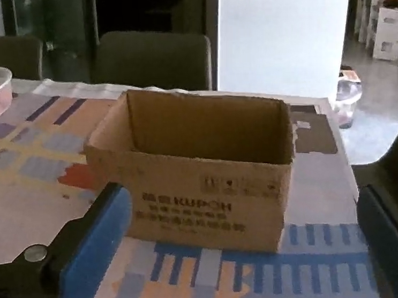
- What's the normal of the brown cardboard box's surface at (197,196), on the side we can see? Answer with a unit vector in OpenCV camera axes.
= (-0.19, 0.59, -0.79)
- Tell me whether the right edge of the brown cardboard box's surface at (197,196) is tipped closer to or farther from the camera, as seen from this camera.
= Closer to the camera
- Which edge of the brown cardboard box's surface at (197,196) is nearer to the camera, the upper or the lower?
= The upper edge
